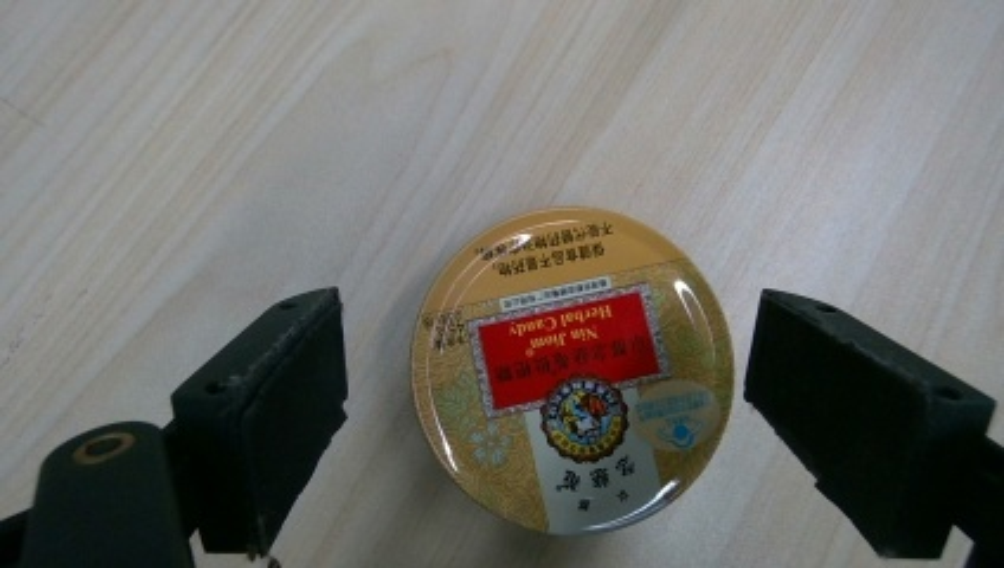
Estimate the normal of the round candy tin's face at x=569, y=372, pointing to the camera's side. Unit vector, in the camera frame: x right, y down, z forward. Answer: x=0.02, y=-0.15, z=-0.99
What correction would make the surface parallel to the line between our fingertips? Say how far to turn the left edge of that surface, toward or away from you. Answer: turn it away from me by 1°
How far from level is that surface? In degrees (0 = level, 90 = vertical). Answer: 0°
